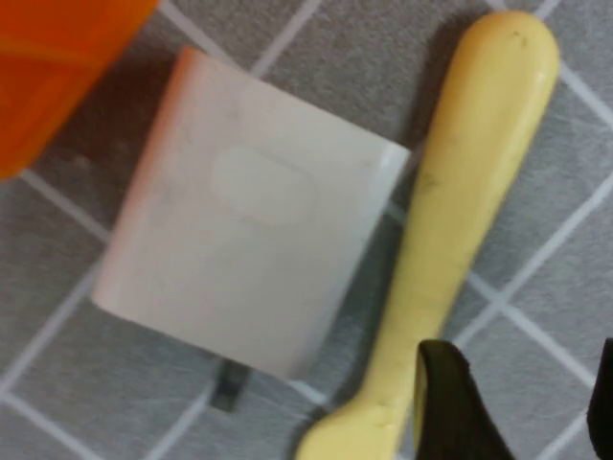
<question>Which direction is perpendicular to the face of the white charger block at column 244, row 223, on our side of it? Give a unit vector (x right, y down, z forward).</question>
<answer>[0.07, 0.19, -0.98]</answer>
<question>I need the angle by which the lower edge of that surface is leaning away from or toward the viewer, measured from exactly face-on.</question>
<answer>10 deg away</answer>
